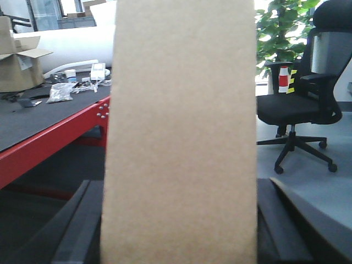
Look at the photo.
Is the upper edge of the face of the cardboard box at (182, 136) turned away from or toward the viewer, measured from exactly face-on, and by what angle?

Away by 1 deg

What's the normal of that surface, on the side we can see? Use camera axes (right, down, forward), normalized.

[-0.01, -0.04, -1.00]

